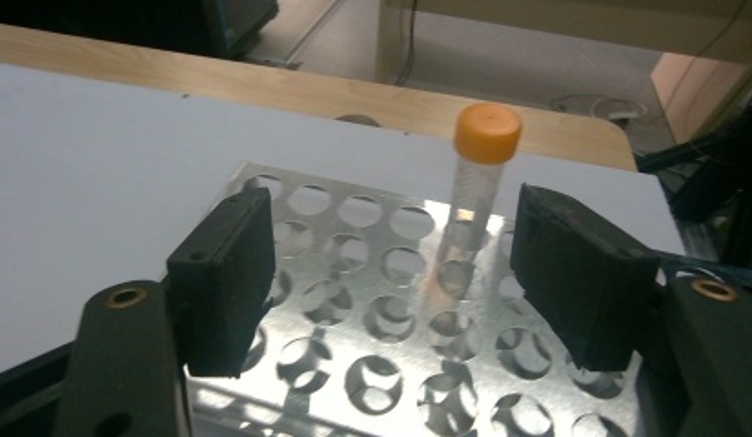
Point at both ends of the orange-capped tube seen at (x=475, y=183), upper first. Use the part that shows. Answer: (x=493, y=104) and (x=458, y=258)
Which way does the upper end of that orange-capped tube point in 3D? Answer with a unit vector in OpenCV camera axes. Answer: [-0.01, -0.68, -0.73]
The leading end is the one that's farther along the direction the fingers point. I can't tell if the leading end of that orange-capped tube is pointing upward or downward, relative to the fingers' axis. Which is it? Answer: Downward.
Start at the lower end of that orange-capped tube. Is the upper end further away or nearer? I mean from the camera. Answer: Nearer.
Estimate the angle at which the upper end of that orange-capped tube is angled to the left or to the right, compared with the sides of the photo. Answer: To the right by 13°.
